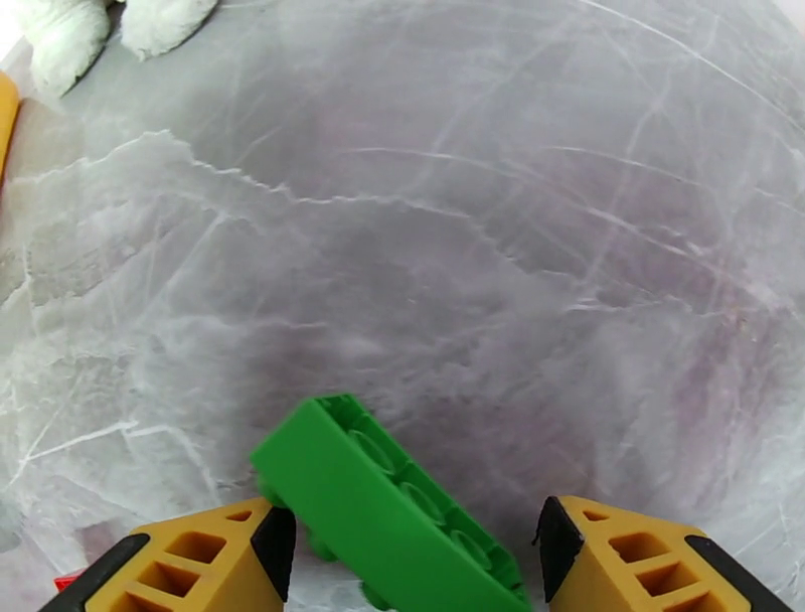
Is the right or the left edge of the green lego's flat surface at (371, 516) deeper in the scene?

The left edge.

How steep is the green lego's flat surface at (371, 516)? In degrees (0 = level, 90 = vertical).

3 degrees.

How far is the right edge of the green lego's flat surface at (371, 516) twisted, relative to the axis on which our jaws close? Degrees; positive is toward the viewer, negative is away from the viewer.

7

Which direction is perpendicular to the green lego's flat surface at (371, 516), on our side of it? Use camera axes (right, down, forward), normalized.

x=-0.14, y=-0.18, z=-0.97

